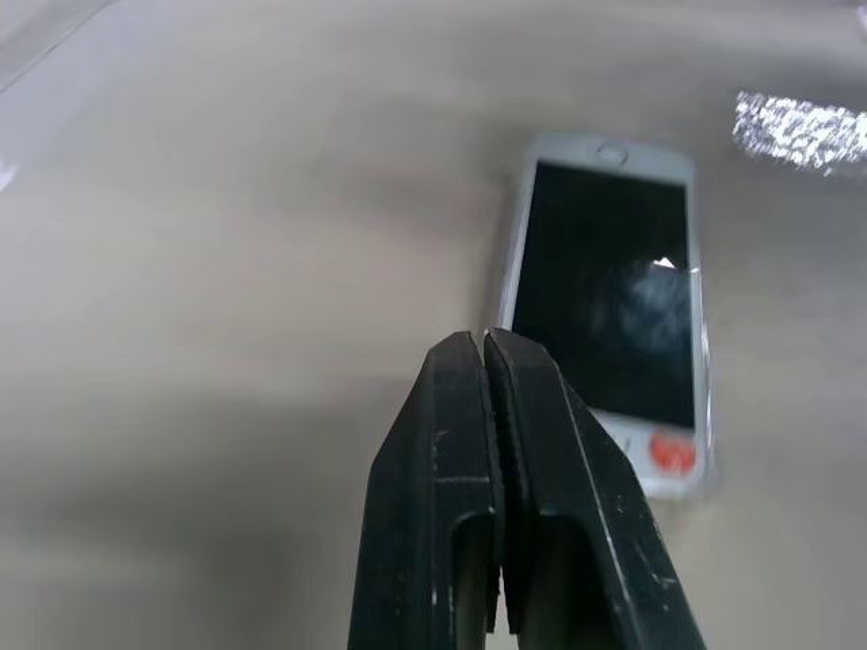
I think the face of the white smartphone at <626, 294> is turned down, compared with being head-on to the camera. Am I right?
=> No
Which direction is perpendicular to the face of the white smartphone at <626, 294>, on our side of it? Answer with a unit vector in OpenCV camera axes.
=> x=0.04, y=-0.51, z=-0.86
